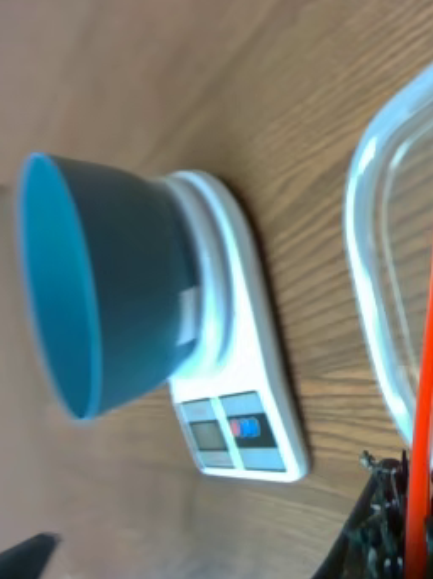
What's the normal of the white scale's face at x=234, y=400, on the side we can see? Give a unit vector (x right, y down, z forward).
x=-0.87, y=0.22, z=-0.43
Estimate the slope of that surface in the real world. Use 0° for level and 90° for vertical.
6°
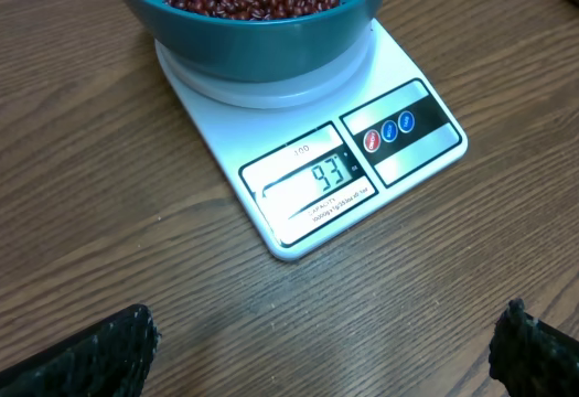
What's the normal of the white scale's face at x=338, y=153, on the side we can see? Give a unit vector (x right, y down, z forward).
x=0.04, y=-0.27, z=-0.96
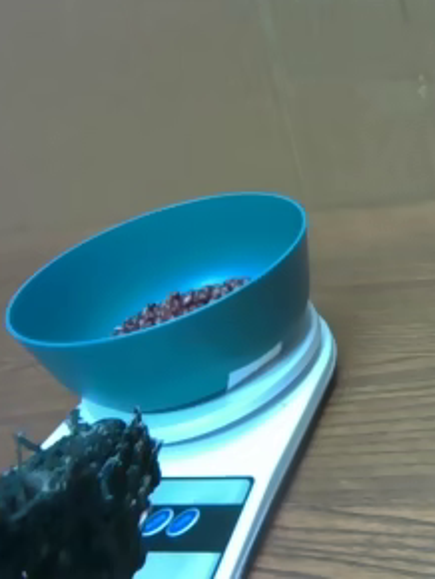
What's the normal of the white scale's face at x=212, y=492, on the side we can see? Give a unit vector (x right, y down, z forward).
x=-0.35, y=-0.78, z=-0.51
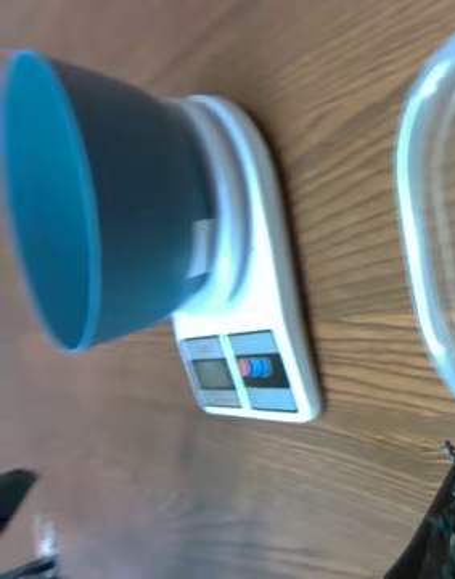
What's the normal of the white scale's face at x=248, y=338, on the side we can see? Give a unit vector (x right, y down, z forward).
x=-0.87, y=0.23, z=-0.43
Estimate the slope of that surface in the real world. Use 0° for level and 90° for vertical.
6°
